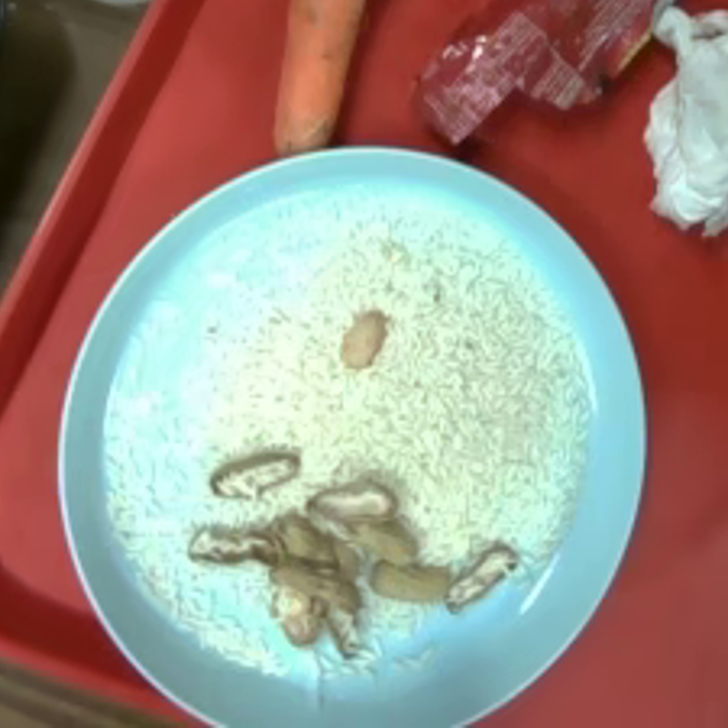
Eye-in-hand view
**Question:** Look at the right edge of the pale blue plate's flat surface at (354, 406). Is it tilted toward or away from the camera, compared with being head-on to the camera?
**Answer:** away from the camera

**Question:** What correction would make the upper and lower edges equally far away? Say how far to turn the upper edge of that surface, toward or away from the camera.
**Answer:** turn it away from the camera by 7 degrees

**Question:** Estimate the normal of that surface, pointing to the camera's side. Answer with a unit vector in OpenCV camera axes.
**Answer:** x=0.18, y=0.09, z=-0.98

